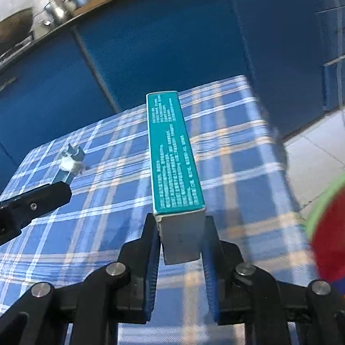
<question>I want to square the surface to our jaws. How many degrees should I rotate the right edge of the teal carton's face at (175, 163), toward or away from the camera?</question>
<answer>turn it 5 degrees away from the camera</answer>
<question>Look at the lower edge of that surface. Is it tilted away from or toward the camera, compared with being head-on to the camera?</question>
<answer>toward</answer>
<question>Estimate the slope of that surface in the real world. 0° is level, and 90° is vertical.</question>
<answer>17 degrees</answer>
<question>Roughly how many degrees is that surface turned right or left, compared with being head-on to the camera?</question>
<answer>8 degrees left</answer>
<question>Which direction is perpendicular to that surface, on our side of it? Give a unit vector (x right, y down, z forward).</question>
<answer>(-0.11, -0.68, -0.73)</answer>
